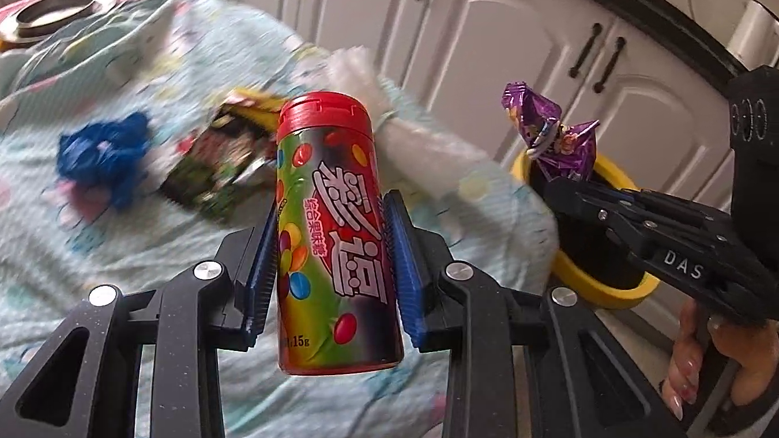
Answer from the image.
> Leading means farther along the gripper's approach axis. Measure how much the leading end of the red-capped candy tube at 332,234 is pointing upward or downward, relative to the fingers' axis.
42° up
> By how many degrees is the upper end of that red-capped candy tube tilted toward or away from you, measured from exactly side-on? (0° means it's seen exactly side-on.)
17° away
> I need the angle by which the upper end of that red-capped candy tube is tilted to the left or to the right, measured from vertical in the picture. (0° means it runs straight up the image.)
3° left
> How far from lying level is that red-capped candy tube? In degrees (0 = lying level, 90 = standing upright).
17°
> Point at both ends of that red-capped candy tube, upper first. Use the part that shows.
323,90 and 340,375
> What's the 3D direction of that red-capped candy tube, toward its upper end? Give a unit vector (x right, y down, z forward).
(-0.12, -0.95, 0.28)
